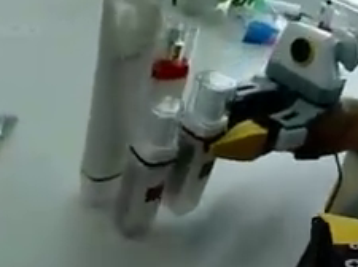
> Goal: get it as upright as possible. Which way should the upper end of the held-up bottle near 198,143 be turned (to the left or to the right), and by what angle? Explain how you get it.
Ends: upper 216,72; lower 177,213
Axis, lower to upper (right, down, forward): (0.19, -0.84, -0.51)
Up: (0.26, -0.81, -0.53)
Result: turn it right by 5 deg
